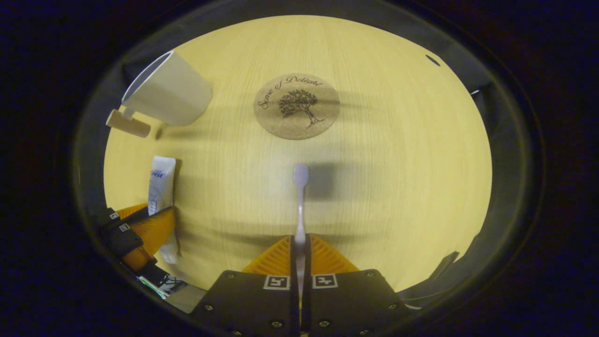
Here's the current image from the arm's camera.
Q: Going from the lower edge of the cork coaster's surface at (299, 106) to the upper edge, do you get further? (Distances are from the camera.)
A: Yes.
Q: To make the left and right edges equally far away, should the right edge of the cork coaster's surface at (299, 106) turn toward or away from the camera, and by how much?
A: Turn it away from the camera by 3 degrees.
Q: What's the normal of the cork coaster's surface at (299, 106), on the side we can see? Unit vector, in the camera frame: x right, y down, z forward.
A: [-0.04, -0.10, -0.99]
